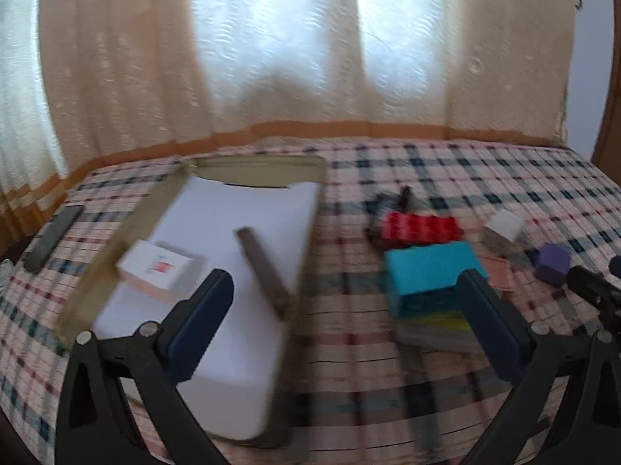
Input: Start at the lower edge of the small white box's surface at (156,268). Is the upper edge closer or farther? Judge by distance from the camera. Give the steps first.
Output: Normal (right, down, forward): (-0.05, -0.75, -0.66)
Result: farther
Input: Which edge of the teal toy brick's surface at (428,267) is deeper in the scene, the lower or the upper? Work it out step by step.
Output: Normal (right, down, forward): (-0.09, -0.74, -0.66)
Result: upper
